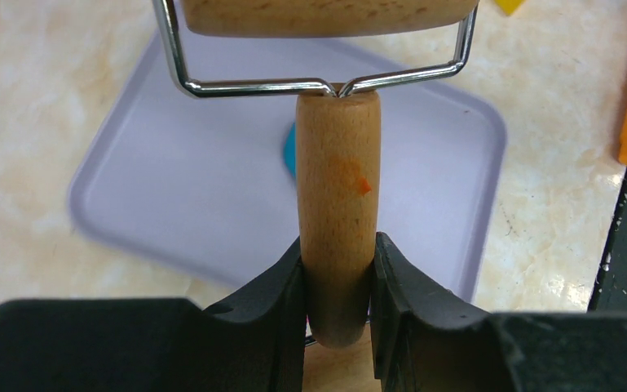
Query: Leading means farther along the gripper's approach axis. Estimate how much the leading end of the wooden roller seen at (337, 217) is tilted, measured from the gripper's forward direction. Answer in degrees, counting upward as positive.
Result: 65
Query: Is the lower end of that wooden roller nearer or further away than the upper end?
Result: further away
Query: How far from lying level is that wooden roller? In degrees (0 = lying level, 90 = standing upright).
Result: 36°
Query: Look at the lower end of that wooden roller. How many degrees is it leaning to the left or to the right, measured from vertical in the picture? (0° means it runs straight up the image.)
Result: right by 1°
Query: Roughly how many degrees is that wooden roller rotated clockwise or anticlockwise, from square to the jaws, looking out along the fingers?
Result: 0°
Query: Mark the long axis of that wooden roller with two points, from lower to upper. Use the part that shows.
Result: (339, 347) and (336, 92)
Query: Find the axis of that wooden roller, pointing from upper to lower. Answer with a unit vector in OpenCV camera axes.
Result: (0.04, 0.91, 0.42)
